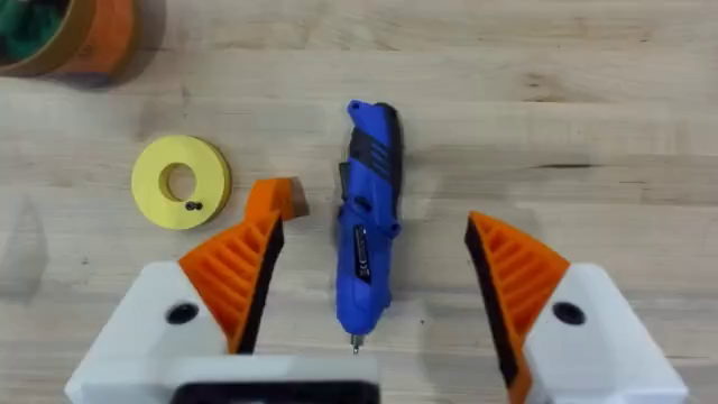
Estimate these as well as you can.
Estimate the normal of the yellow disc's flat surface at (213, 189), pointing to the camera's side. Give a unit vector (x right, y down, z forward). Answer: (-0.08, 0.05, -1.00)
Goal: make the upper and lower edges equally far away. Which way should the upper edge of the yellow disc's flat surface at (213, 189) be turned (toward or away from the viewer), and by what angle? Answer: Turn it away from the viewer by 1 degree
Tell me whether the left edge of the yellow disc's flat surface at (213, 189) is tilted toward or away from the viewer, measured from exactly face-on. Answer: Away
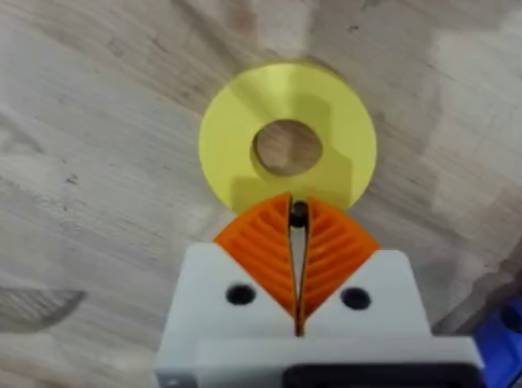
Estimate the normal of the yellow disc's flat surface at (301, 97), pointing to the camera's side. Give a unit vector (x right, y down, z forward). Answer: (-0.10, 0.46, -0.88)
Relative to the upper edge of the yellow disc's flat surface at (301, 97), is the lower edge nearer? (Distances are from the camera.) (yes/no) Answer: No
